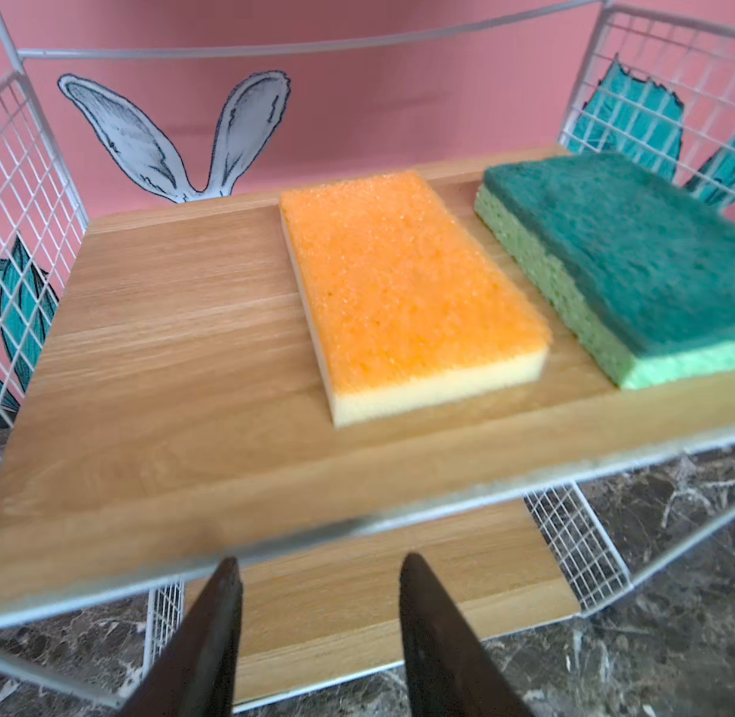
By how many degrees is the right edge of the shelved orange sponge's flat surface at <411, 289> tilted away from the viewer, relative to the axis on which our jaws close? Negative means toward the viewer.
-4
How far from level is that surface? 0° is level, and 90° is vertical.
1 deg
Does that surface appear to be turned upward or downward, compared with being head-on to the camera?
Up
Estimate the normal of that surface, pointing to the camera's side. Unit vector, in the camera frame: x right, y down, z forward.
x=0.02, y=-0.66, z=-0.75
